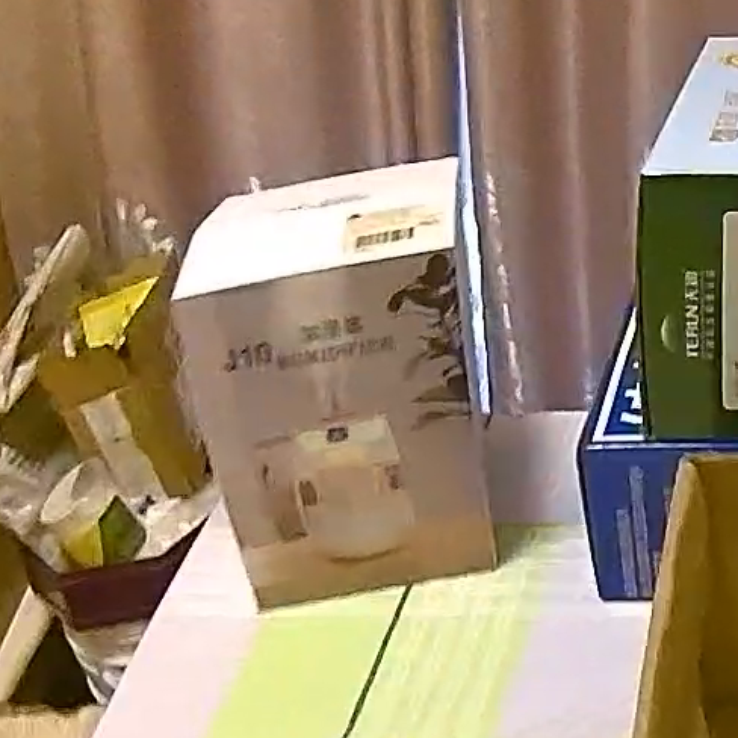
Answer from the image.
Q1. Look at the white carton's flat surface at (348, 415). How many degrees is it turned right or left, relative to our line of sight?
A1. left by 5 degrees

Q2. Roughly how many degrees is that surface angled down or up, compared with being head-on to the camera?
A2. down by 29 degrees

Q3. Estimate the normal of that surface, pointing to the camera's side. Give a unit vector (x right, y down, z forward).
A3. [-0.06, 0.45, -0.89]

